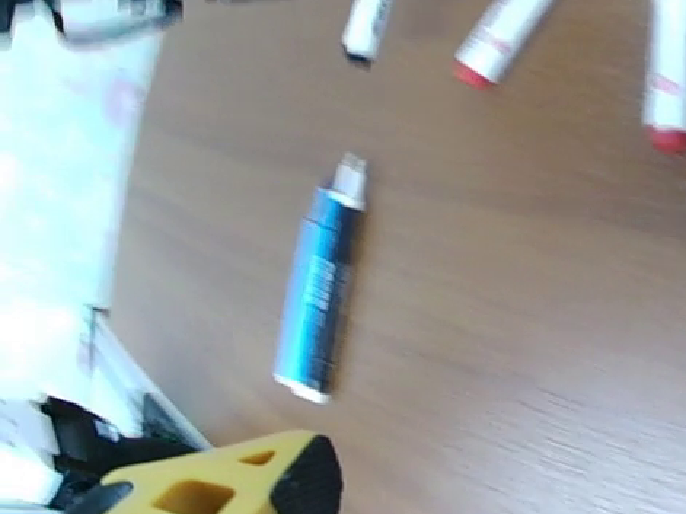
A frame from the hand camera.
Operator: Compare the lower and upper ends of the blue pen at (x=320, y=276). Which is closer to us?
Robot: upper
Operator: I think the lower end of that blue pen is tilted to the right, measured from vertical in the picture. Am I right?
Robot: no
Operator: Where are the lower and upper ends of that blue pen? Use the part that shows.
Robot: (x=299, y=398) and (x=348, y=154)
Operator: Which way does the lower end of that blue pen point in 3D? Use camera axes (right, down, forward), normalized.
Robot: (-0.23, 0.97, 0.12)
